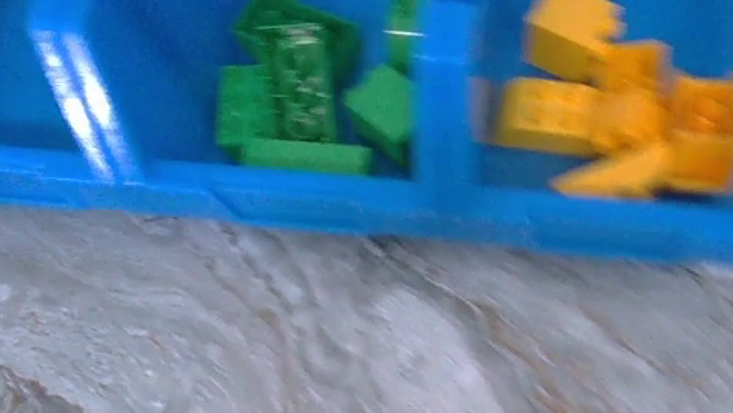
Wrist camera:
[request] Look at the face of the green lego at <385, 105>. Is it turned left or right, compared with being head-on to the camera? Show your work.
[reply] Normal (right, down, forward): x=-0.22, y=-0.46, z=-0.86
Result: Left.
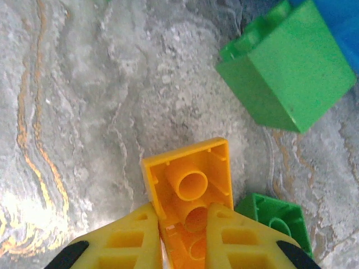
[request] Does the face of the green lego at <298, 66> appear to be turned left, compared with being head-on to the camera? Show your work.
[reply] Normal (right, down, forward): x=0.16, y=0.24, z=-0.96
Result: No.
